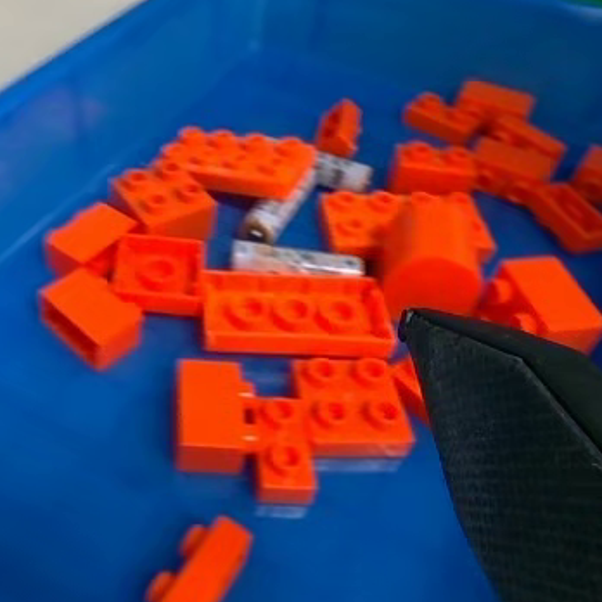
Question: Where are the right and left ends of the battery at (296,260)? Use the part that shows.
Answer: (364,267) and (231,254)

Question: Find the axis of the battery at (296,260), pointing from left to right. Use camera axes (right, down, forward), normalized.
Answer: [0.99, 0.11, 0.08]

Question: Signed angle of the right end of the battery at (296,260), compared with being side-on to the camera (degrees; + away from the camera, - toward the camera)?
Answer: 4

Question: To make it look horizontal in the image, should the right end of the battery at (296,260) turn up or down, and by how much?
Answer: turn it 6 deg up

